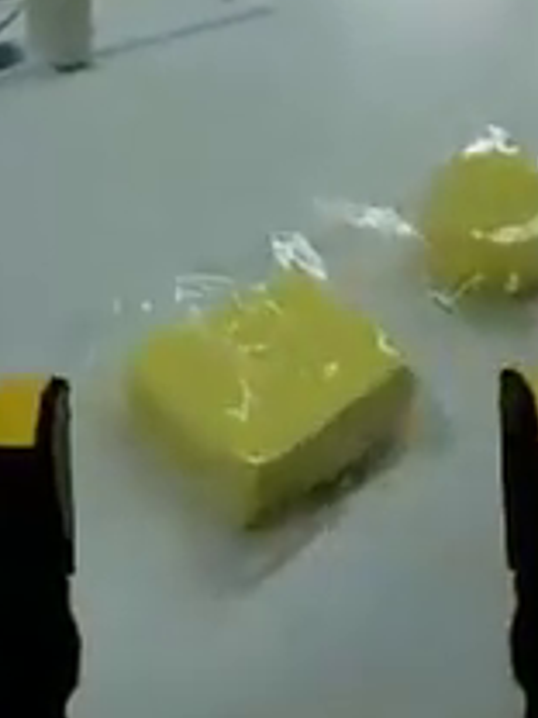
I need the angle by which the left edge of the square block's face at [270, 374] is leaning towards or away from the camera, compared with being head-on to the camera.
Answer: Towards by 6 deg.
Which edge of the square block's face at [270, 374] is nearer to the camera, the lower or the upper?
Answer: Lower.
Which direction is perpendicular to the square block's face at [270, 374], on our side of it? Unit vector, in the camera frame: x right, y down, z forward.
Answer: [0.07, -0.63, -0.77]
